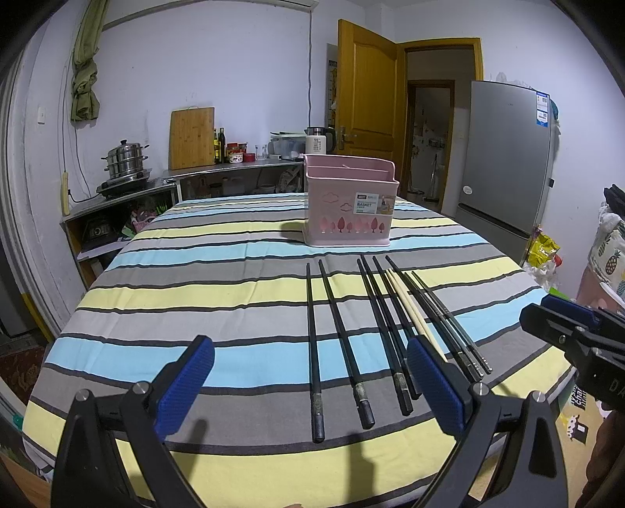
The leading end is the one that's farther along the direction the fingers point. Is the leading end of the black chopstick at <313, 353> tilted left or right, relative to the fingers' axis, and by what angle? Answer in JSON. {"direction": "left", "degrees": 2}
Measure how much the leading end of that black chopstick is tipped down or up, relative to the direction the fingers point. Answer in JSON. {"direction": "up", "degrees": 16}
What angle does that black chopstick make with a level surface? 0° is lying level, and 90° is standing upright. 1 degree.
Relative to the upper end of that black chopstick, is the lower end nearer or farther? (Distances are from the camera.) Nearer.
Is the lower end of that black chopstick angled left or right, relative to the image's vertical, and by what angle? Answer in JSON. {"direction": "right", "degrees": 4}
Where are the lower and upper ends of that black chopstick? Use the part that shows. <319, 442> and <307, 263>
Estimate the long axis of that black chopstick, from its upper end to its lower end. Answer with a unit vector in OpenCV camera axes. x=0.05, y=0.47, z=-0.88
